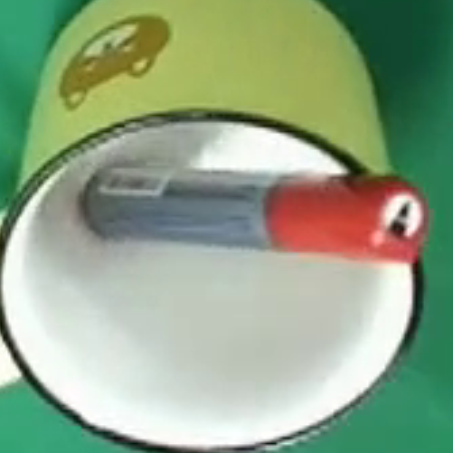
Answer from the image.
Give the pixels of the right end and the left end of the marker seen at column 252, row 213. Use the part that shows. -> column 427, row 222 and column 80, row 203
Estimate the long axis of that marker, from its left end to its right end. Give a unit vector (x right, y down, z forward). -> (0.61, 0.04, -0.79)
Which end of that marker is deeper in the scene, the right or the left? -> The left end.
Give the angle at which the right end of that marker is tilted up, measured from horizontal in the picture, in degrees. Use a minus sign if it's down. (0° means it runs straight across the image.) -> -3
